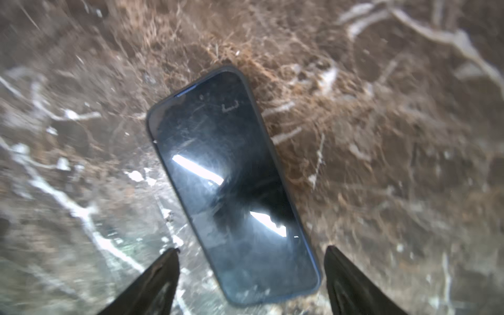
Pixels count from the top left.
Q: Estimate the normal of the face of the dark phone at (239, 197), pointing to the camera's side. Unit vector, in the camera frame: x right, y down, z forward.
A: x=-0.13, y=0.22, z=-0.97
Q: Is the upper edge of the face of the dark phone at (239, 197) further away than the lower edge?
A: No
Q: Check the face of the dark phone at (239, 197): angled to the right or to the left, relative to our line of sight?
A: Left
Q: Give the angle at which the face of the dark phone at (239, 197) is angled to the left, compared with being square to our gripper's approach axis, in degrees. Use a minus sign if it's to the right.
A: 8
